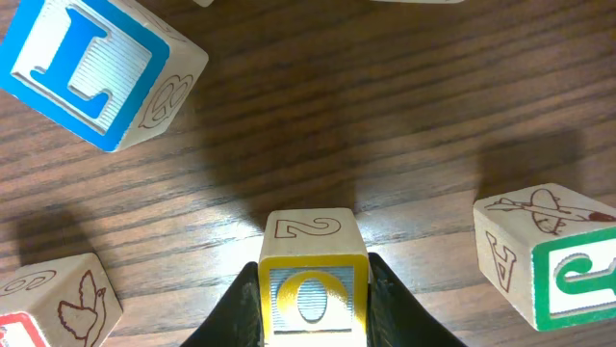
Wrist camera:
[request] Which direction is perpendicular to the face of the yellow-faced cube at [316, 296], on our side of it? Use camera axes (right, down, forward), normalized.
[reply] [0.01, 0.15, -0.99]
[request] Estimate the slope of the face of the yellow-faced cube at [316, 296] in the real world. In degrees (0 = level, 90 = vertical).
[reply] 8 degrees.
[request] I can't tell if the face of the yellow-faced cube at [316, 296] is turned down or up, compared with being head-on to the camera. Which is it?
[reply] Down.
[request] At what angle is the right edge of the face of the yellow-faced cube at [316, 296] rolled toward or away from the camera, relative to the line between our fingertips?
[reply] 0 degrees.
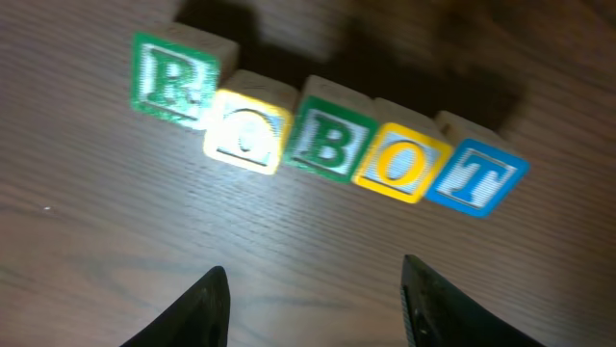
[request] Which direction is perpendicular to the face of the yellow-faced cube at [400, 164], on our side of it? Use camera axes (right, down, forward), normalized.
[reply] [-0.05, 0.50, -0.87]
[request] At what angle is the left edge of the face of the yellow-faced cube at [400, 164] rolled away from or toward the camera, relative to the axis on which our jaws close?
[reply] Away from the camera by 3 degrees.
